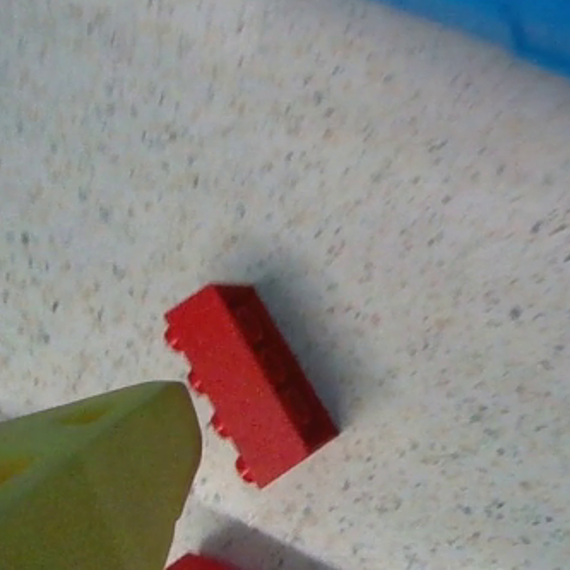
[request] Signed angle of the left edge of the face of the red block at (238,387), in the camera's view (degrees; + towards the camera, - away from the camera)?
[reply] -24
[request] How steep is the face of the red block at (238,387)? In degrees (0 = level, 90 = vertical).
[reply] 0°
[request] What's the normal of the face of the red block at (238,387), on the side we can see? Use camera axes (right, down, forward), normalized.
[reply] x=-0.36, y=-0.02, z=-0.93
